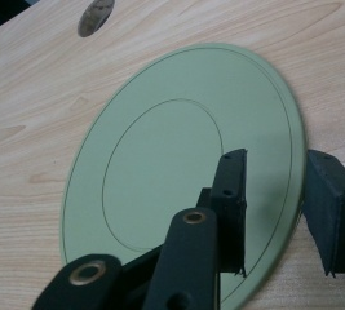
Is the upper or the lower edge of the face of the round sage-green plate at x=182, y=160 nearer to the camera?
Lower

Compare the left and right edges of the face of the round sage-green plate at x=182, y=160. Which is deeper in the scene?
Left

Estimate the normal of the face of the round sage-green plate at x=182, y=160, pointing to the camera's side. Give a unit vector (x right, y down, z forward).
(-0.64, -0.33, -0.69)

